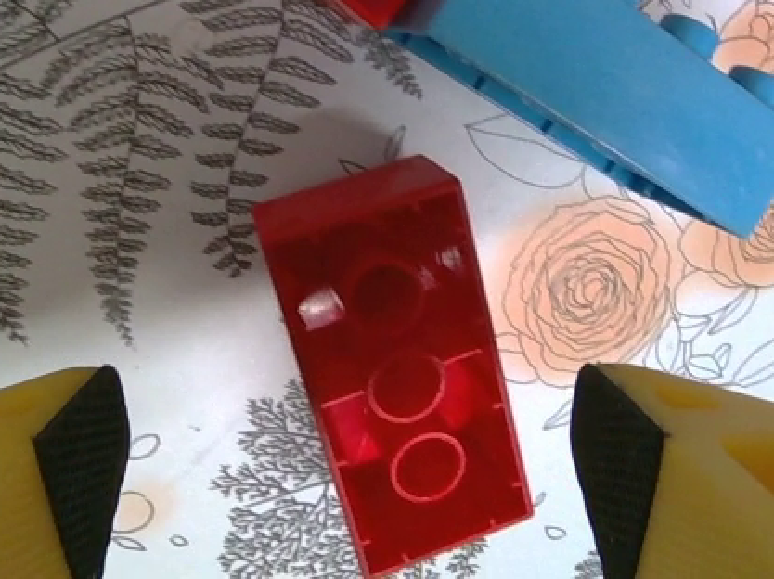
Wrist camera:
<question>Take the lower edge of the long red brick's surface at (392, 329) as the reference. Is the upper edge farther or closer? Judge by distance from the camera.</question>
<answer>Closer</answer>
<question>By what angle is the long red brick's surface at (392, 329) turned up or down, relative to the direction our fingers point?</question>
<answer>15° up</answer>
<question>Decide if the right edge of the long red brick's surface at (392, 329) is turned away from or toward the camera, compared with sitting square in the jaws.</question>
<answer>Away</answer>
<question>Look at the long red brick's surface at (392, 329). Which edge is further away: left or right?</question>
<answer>Right</answer>
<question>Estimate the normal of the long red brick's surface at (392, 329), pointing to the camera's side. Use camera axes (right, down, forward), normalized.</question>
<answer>[0.28, 0.38, -0.88]</answer>
